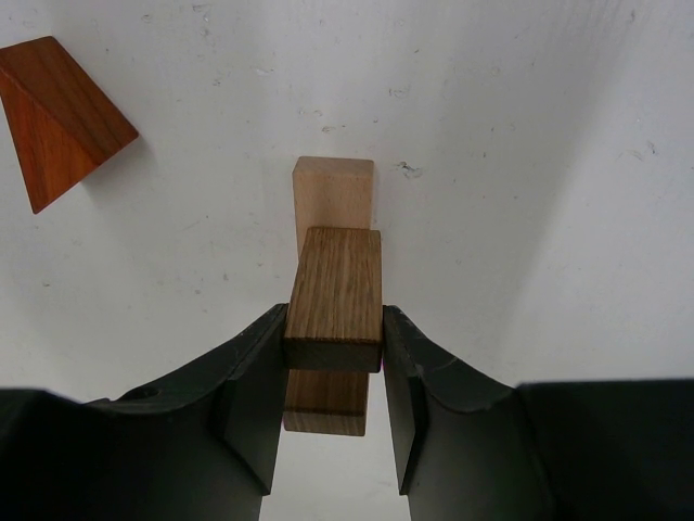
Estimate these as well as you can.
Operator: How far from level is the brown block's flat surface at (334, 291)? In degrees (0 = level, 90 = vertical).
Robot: 89°
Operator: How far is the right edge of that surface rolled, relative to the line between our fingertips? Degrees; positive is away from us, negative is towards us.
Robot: 2
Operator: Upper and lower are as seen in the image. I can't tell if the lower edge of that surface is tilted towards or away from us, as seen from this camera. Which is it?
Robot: towards us
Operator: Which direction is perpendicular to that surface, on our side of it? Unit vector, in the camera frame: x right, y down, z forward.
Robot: (0.03, -0.78, -0.62)
